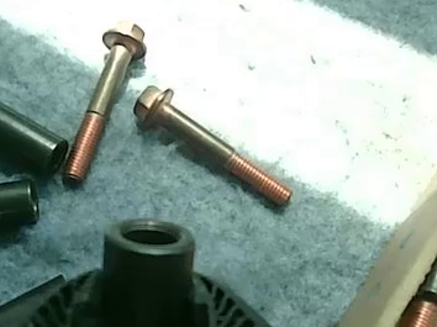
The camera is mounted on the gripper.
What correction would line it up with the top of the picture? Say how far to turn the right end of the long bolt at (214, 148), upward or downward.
Turn it 35° up.
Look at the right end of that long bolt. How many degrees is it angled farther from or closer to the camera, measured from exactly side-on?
3° closer.
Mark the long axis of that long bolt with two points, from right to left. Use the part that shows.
(288, 200) and (139, 95)
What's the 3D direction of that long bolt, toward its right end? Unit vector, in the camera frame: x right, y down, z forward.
(0.81, 0.58, -0.02)
